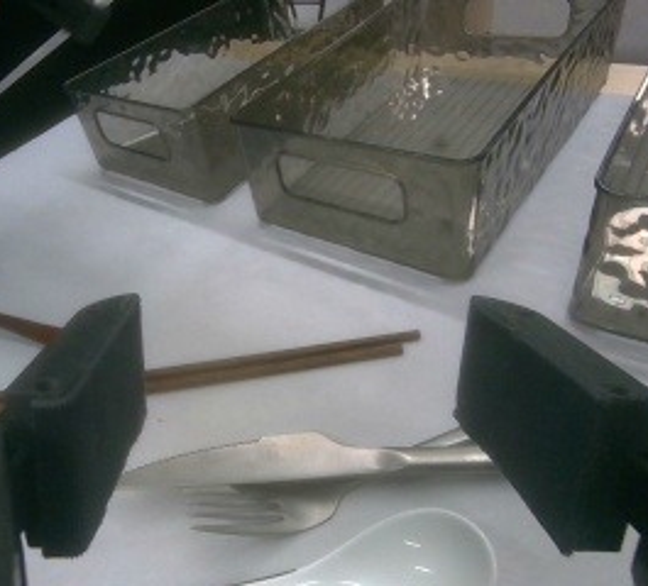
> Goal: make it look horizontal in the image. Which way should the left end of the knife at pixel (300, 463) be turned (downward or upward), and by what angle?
Turn it up by 3°
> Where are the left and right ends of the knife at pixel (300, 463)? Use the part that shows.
(119, 470) and (489, 454)
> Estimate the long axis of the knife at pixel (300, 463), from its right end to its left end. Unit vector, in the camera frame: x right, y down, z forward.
[-1.00, 0.08, 0.00]
